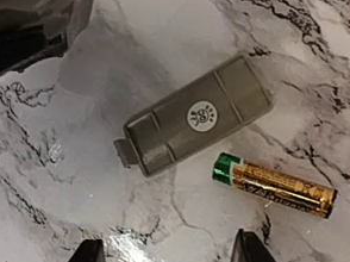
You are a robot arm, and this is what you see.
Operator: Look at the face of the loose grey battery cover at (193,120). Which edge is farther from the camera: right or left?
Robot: The left edge
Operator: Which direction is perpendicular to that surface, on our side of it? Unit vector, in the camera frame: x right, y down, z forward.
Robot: [-0.39, -0.07, -0.92]
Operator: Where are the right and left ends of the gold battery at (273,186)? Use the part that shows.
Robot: (334,205) and (213,165)
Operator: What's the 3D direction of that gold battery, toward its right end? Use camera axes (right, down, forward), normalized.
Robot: [0.88, 0.31, -0.35]
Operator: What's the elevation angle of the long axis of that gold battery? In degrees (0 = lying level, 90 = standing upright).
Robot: 1°
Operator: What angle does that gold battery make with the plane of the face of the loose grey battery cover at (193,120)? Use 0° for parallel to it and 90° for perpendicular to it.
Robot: 2°
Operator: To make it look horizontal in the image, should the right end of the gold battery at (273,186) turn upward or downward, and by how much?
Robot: Turn it 18° upward
